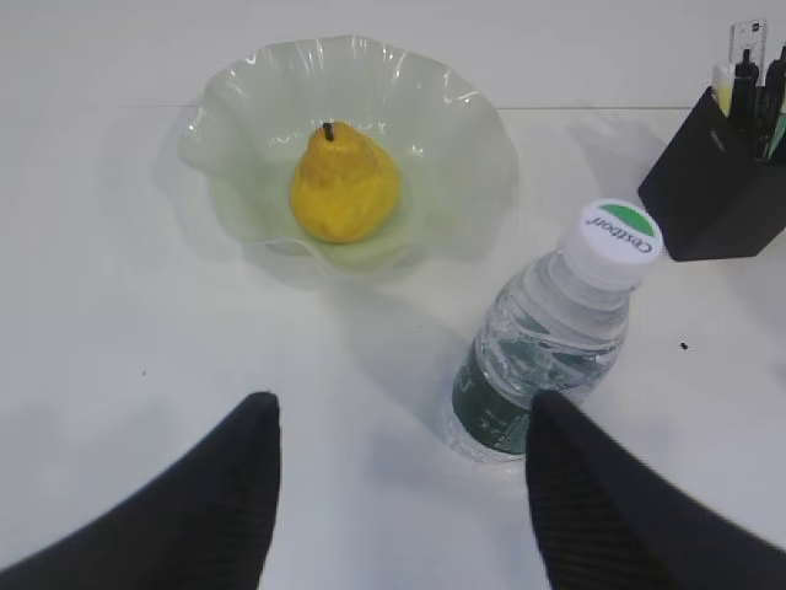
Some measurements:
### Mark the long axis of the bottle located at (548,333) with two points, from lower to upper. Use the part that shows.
(456,450) and (644,212)

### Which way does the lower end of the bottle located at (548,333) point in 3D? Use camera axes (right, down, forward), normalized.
x=-0.27, y=0.63, z=0.73

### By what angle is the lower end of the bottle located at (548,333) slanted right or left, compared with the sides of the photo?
38 deg left

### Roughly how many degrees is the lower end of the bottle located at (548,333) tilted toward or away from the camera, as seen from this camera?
46 deg away

